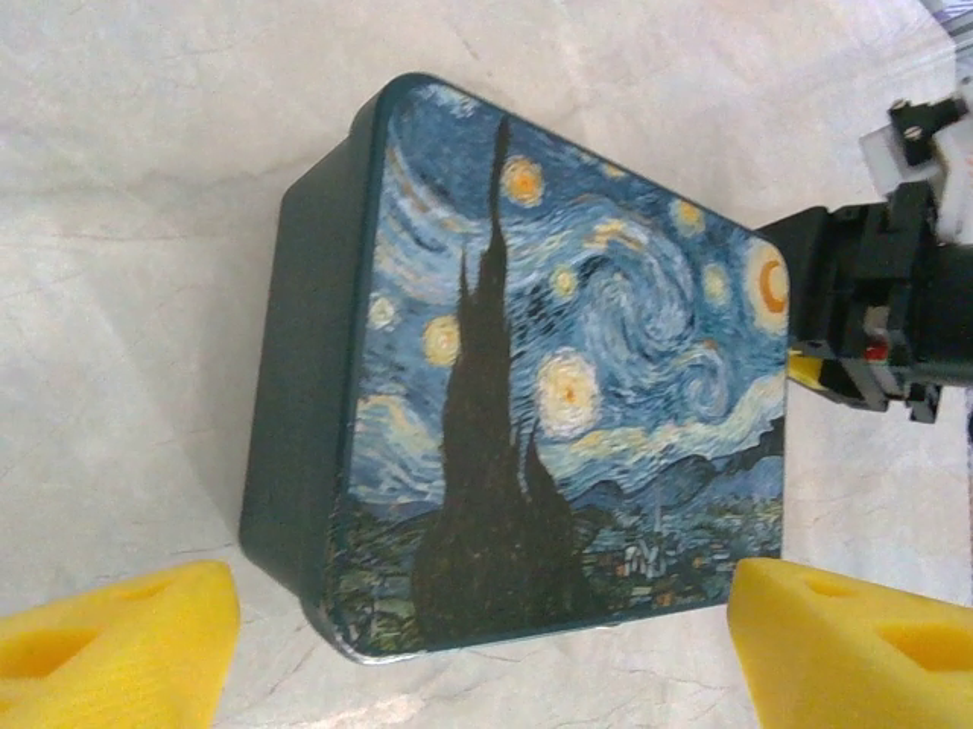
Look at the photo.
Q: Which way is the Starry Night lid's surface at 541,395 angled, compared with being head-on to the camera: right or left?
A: right
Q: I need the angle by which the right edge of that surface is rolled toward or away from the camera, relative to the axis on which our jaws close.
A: away by 36 degrees
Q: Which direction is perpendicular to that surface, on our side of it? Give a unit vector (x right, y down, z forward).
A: x=0.60, y=-0.04, z=-0.80
